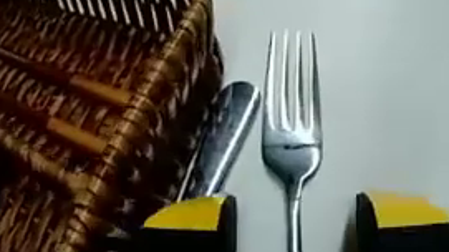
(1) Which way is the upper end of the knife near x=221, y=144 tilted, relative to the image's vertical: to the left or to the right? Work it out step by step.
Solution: Ends: upper x=248, y=81; lower x=195, y=207
Result: To the right
